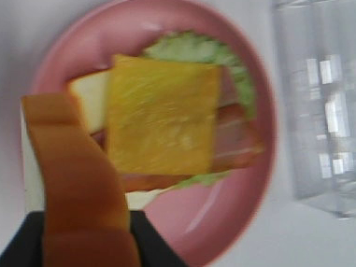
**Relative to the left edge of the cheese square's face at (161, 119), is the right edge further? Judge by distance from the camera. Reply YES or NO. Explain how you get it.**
Normal (right, down, forward): x=0.55, y=-0.03, z=-0.83
Result: YES

